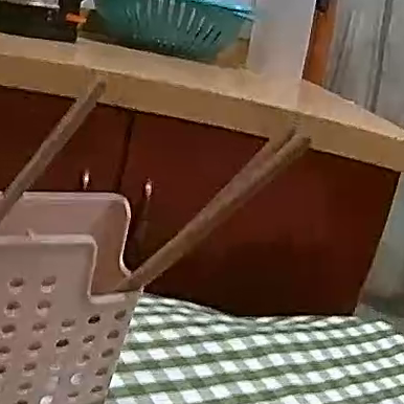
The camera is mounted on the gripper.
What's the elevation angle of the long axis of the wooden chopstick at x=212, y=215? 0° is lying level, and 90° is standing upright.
58°.
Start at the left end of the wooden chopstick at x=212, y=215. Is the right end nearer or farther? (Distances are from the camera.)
Nearer.
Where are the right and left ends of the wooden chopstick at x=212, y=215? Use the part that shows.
x=302, y=131 and x=119, y=296
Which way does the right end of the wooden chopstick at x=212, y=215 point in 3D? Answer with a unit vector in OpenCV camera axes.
[0.72, -0.64, -0.26]
